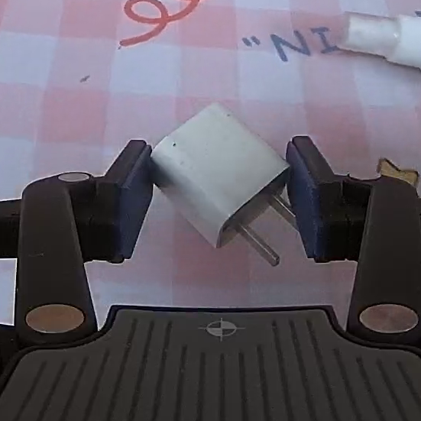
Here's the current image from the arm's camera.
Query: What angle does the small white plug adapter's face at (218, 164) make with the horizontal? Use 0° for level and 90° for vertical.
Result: 8°
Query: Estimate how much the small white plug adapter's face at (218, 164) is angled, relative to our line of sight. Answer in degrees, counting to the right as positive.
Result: 1
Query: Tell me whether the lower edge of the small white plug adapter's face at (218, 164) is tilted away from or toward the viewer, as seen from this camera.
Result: toward
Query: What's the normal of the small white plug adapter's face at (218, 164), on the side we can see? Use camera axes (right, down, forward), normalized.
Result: x=0.00, y=-0.41, z=-0.91
